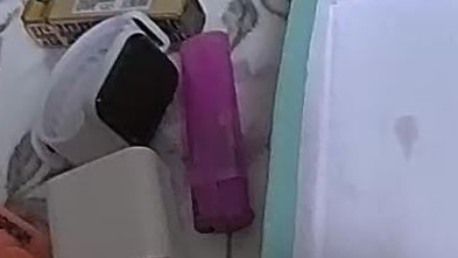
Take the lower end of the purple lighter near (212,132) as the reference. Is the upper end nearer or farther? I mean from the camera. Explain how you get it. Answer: Ends: upper (202,32); lower (224,232)
Axis, lower to upper (right, down, forward): (-0.10, -0.82, 0.56)
Result: Farther.
